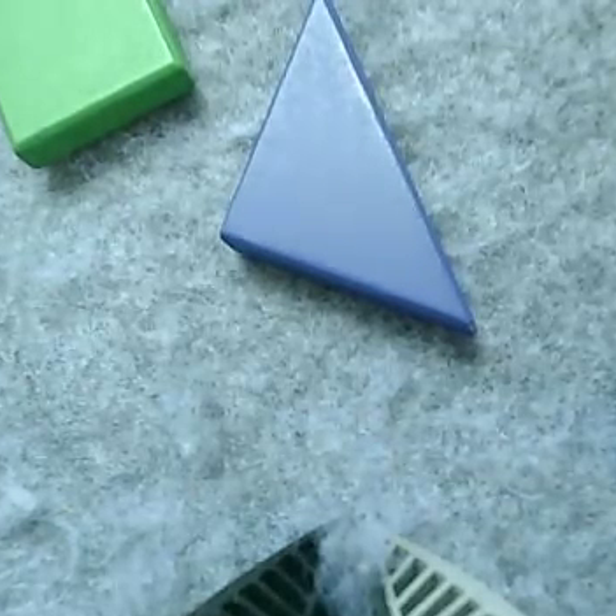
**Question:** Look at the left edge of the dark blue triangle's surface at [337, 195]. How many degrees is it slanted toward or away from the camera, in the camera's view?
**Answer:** Away from the camera by 13 deg

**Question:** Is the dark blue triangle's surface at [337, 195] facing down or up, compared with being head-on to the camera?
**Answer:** Up

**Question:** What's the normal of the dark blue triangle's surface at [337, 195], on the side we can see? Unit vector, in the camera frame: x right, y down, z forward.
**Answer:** (-0.24, -0.24, -0.94)

